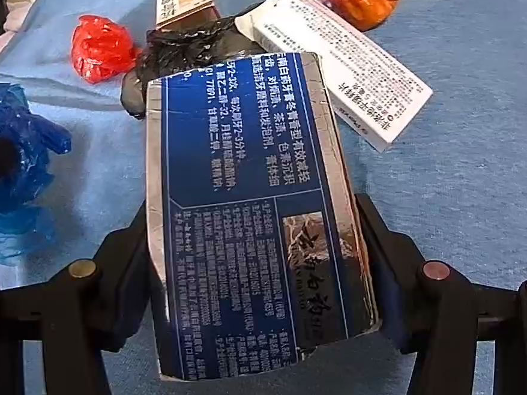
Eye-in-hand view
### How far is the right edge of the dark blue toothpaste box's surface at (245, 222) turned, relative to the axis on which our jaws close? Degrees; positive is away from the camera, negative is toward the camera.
-4

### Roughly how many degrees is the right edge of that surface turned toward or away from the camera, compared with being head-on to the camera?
5 deg toward

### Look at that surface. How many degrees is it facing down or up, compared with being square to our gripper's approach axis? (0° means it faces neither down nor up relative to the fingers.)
44 deg up

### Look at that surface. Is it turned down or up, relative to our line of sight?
up

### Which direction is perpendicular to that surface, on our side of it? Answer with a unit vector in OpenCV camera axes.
(-0.04, -0.24, -0.97)

